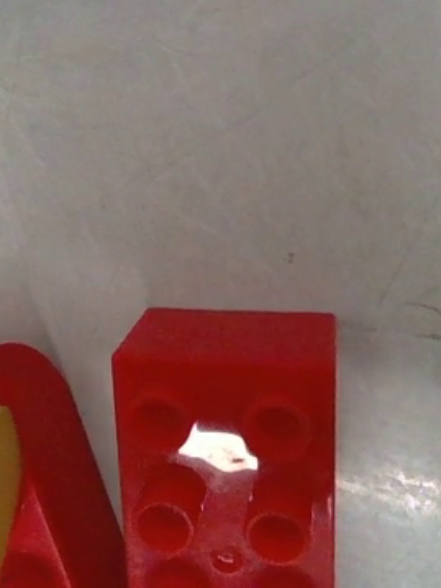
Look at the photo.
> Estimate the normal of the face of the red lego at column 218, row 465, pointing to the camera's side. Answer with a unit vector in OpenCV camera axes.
x=-0.19, y=0.33, z=-0.93
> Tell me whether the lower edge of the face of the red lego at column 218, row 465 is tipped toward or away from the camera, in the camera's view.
away
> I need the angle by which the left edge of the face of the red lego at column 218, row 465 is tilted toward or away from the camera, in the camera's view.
away by 13°
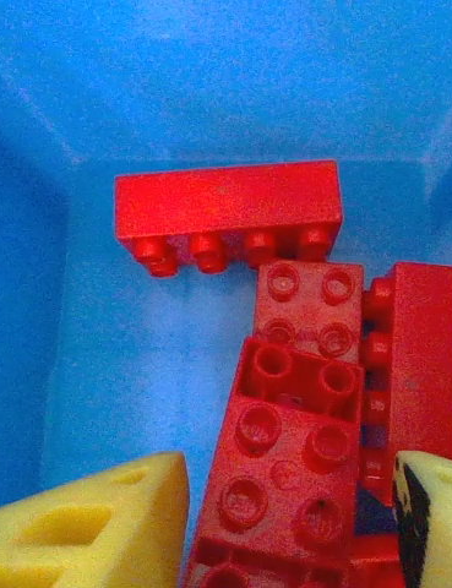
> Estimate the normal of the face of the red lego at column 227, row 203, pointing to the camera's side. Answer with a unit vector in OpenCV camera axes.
x=-0.11, y=-0.21, z=-0.97
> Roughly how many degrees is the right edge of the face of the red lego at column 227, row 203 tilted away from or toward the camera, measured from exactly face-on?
toward by 6°
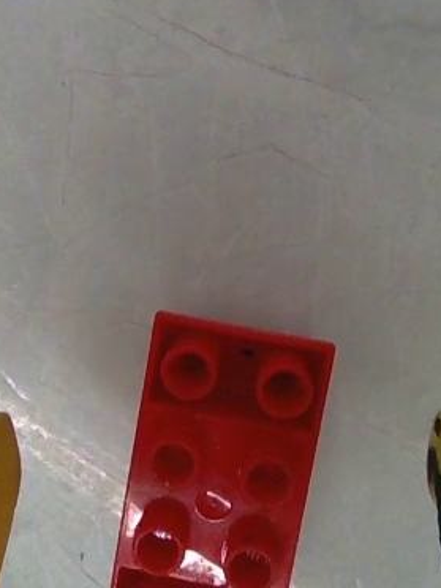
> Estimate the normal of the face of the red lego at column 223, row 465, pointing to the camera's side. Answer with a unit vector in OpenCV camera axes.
x=-0.07, y=0.16, z=-0.99
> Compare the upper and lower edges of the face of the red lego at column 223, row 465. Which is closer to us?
upper
